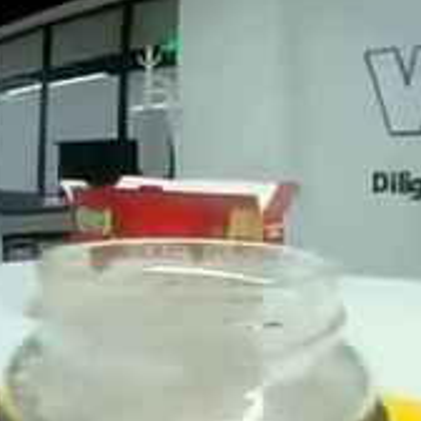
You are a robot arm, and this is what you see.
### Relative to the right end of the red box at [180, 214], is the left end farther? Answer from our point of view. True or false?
true

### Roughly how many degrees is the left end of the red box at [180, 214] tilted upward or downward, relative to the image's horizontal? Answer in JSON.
{"direction": "none", "degrees": 0}

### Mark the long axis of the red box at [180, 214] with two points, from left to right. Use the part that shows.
[63, 212] and [297, 214]

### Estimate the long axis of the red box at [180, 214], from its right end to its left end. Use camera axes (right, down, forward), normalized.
[-0.84, 0.00, 0.54]

